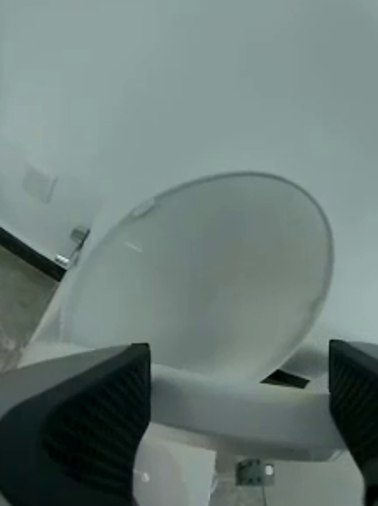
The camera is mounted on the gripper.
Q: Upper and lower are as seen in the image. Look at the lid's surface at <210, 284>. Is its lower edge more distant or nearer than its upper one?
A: More distant
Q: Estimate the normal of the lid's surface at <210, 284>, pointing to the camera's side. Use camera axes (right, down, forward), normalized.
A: (-0.04, 0.51, -0.86)
